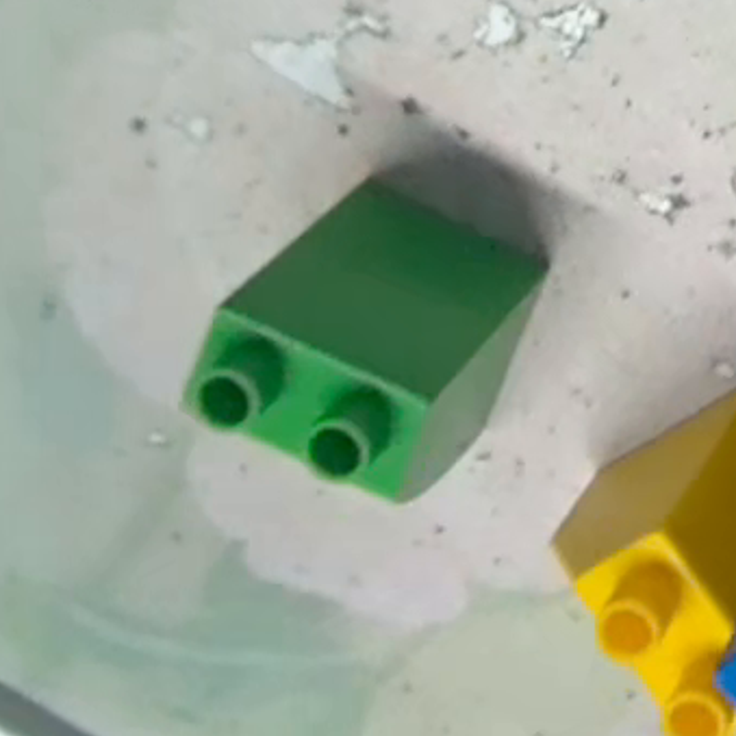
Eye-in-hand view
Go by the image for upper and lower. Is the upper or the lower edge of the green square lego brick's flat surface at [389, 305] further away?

upper

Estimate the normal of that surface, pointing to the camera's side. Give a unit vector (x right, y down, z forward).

(0.21, -0.69, -0.70)

